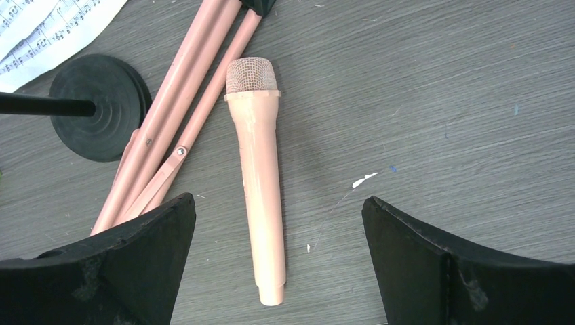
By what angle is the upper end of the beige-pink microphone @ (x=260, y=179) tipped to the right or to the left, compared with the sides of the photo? 6° to the left
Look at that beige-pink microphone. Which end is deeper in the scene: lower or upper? the lower end
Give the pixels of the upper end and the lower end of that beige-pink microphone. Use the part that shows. (x=247, y=57) and (x=274, y=305)
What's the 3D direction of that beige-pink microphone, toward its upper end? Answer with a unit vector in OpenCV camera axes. x=-0.09, y=-0.98, z=-0.20
